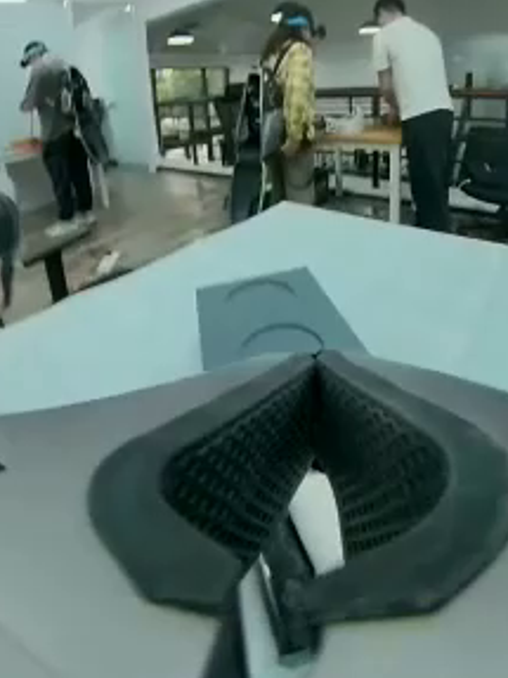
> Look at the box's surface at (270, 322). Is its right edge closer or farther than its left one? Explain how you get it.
Normal (right, down, forward): x=-0.17, y=-0.74, z=-0.65
Result: Closer
